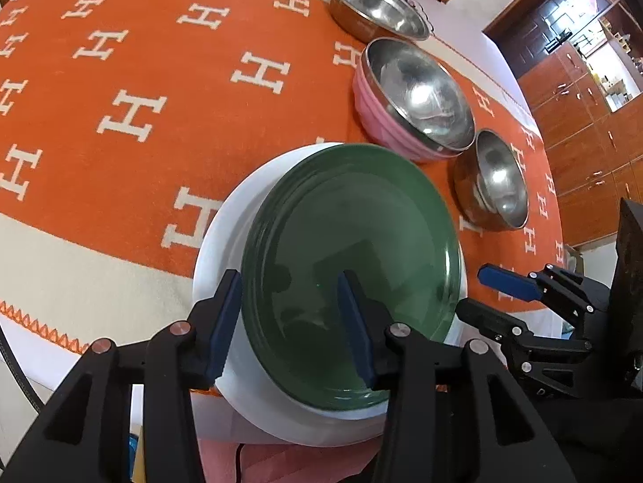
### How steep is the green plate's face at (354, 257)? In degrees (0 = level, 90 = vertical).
7°

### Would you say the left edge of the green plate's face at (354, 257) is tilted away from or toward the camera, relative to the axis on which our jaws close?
toward the camera

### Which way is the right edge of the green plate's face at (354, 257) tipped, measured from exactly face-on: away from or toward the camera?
away from the camera

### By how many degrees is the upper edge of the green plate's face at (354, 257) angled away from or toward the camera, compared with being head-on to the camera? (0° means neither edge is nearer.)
7° away from the camera

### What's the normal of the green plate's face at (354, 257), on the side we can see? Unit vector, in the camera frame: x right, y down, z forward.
x=0.50, y=-0.15, z=-0.85

